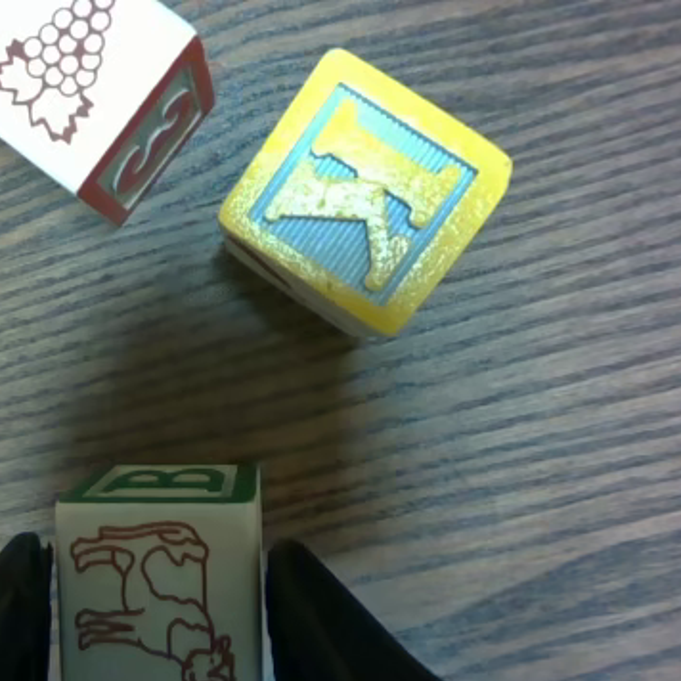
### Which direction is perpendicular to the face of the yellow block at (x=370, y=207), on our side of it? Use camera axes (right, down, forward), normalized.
(0.13, 0.01, -0.99)

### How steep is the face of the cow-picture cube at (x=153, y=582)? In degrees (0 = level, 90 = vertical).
5°

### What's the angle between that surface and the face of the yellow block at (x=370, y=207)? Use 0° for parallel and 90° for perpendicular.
5°

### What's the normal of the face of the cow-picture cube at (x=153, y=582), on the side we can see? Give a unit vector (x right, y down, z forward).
(0.19, -0.06, -0.98)

